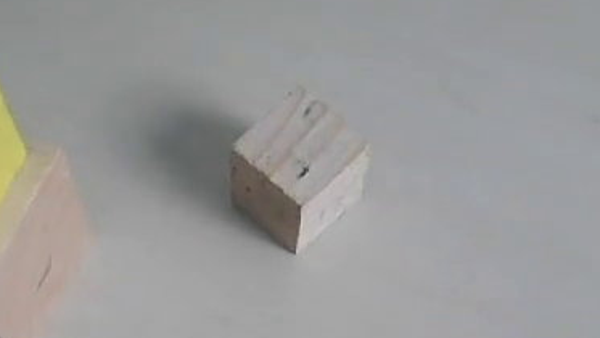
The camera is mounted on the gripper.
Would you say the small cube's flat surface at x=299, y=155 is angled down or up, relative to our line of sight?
Up.
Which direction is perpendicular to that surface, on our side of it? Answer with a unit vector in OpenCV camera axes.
x=0.05, y=-0.56, z=-0.83
